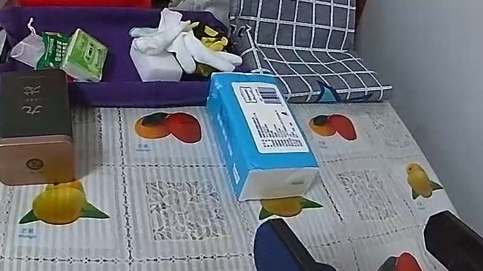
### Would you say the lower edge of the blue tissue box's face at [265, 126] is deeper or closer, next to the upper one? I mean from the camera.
closer

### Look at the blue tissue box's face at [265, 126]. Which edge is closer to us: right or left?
the left edge

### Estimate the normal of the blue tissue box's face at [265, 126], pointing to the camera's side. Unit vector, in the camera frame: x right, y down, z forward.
(0.27, -0.68, -0.68)

